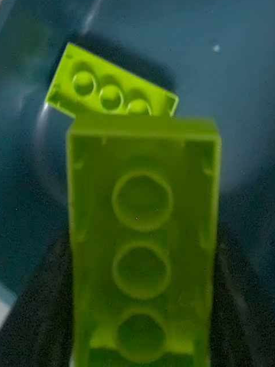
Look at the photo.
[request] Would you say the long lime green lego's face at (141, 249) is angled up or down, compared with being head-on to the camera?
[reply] Down
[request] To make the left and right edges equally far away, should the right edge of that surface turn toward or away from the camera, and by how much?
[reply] Turn it 2° away from the camera
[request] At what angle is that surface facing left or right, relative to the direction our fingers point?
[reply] 2° left
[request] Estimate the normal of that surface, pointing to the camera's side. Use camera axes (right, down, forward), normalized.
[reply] (-0.04, 0.39, -0.92)
